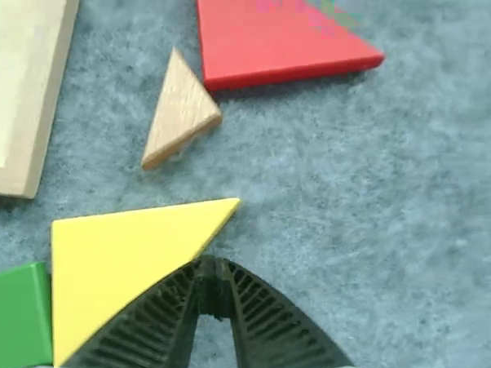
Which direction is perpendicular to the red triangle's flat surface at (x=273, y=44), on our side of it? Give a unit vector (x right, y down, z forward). x=-0.02, y=-0.25, z=-0.97
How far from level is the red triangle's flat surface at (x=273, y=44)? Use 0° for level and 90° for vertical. 3°
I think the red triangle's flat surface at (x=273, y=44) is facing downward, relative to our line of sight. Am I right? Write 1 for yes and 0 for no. 0
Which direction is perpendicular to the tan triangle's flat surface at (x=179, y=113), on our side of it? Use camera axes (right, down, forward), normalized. x=-0.04, y=-0.25, z=-0.97
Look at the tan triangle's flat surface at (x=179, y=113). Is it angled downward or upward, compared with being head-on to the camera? Up
